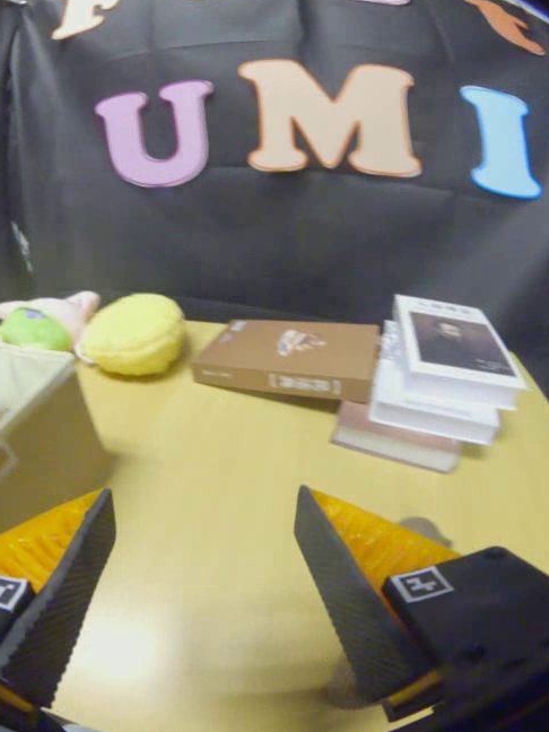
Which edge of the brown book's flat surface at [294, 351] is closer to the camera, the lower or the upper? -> Lower
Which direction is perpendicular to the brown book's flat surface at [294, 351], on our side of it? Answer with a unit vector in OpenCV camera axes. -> (-0.09, -0.84, -0.53)
